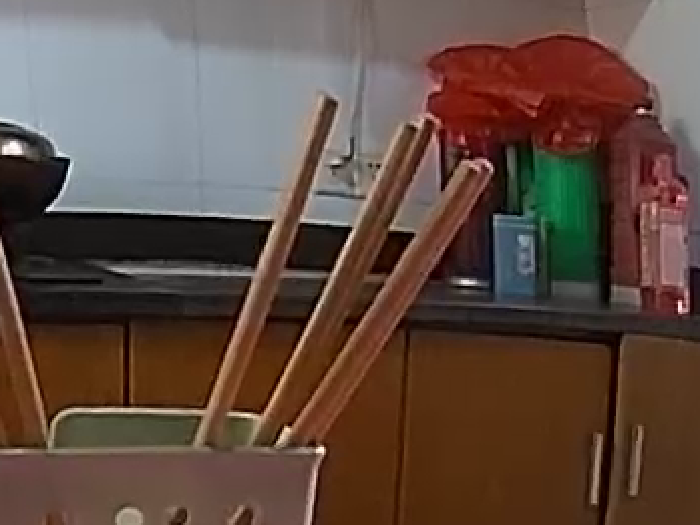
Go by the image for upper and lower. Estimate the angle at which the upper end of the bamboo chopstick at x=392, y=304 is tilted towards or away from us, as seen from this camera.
10° towards us
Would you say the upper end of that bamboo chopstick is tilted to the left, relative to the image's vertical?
no
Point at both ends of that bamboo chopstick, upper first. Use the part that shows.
x=482, y=160 and x=296, y=448
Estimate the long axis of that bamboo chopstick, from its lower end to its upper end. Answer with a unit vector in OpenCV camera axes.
(0.54, -0.82, -0.16)
